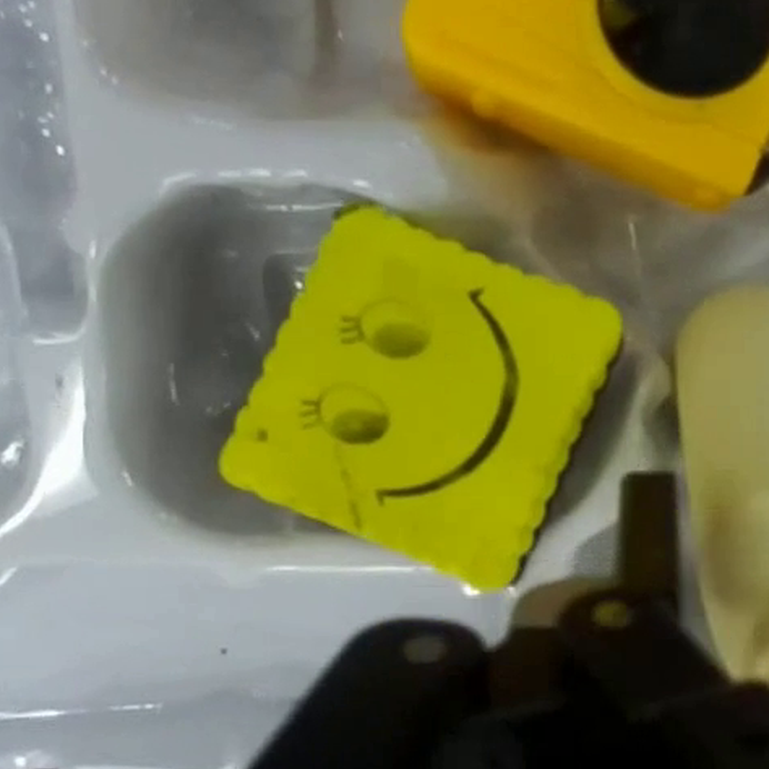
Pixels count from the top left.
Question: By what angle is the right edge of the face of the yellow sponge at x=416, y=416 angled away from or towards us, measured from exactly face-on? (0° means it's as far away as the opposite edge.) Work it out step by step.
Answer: Normal (right, down, forward): [-0.16, -0.08, -0.98]
Result: Towards us by 8 deg.

